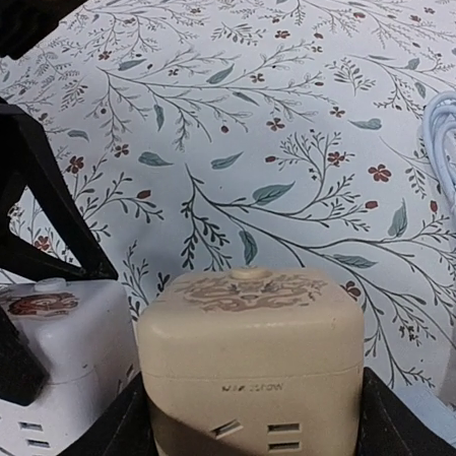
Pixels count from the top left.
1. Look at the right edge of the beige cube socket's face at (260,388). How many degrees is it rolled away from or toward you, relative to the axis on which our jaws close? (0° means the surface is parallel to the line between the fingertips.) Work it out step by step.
Normal (right, down, forward): (-0.07, 0.05, -1.00)
Line between the fingertips: (1.00, -0.02, -0.07)
Result: 0 deg.
